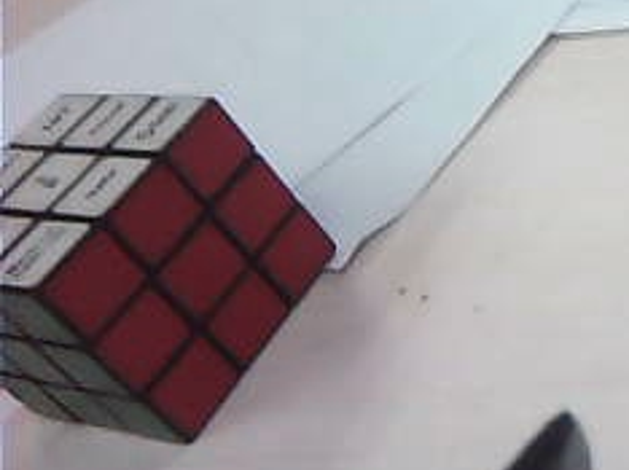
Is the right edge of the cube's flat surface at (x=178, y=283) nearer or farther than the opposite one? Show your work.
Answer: Normal (right, down, forward): x=0.68, y=0.08, z=-0.73
Result: Farther.
